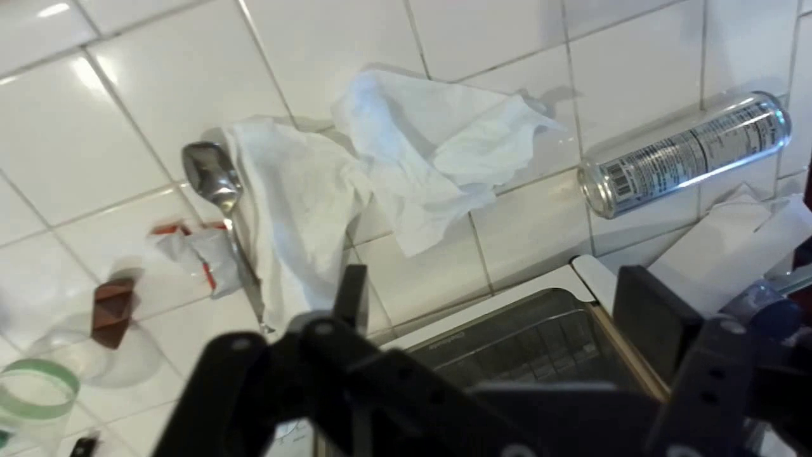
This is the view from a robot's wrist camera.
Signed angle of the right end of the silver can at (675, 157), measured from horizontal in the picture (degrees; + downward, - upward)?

-22

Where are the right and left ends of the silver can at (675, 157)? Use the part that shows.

(786, 112) and (584, 194)

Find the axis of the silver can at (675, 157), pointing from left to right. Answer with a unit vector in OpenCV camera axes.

[0.92, -0.38, -0.05]

